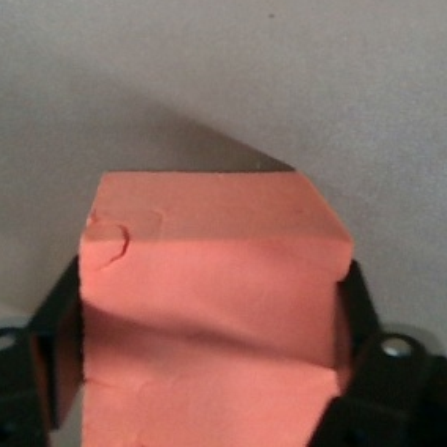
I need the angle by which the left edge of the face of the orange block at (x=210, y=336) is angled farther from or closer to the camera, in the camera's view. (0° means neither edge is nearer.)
Closer to the camera by 5 degrees

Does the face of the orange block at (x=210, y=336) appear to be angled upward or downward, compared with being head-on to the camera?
Downward

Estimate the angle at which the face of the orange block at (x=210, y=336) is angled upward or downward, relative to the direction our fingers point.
Downward by 2 degrees

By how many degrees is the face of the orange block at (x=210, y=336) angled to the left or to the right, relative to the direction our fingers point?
To the right by 8 degrees

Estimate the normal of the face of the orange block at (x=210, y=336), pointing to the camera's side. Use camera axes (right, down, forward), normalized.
(0.10, 0.34, -0.93)

